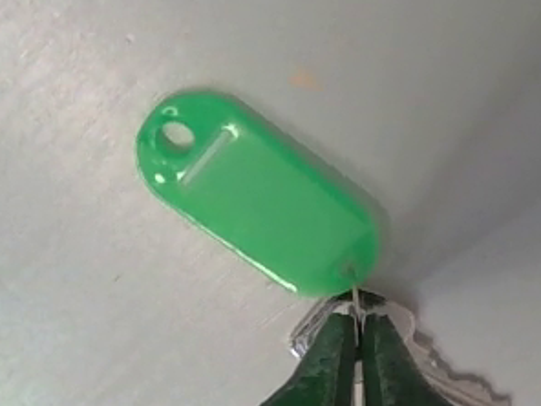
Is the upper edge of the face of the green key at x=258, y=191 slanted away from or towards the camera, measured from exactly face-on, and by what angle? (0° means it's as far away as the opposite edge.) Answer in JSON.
{"direction": "towards", "degrees": 28}
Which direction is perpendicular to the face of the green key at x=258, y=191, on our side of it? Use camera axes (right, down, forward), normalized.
[-0.08, 0.49, -0.87]
